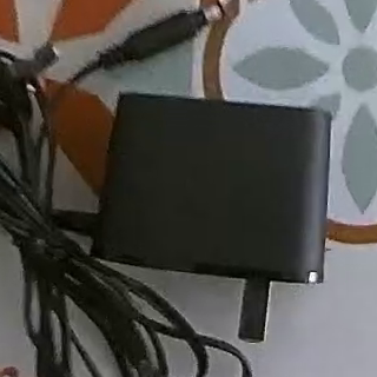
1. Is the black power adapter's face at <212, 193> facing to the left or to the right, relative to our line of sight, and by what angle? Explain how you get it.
Normal (right, down, forward): [-0.11, -0.06, -0.99]
Result: 5° left
